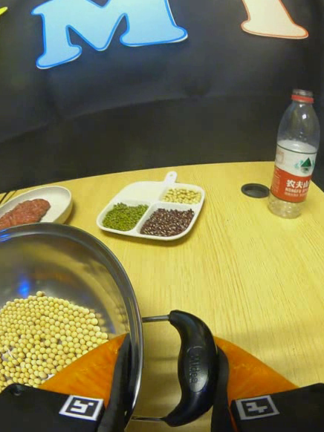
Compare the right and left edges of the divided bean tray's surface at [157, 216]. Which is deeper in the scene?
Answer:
left
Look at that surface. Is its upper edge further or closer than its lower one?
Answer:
further
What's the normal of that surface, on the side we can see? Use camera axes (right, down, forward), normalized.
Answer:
(-0.15, -0.78, -0.61)
